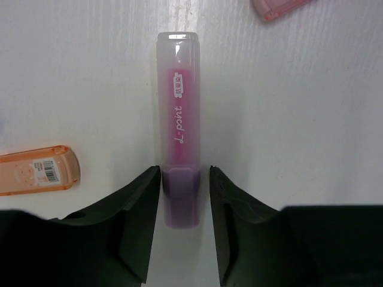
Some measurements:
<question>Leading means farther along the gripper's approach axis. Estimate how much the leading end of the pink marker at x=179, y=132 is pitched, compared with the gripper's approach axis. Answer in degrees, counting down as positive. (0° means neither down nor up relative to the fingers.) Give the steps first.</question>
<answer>Ends: upper x=176, y=32; lower x=183, y=228
Axis, lower to upper (right, down, forward): (-0.02, -0.97, -0.23)
Fingers: (0.00, -0.76, 0.65)
Result: -54</answer>
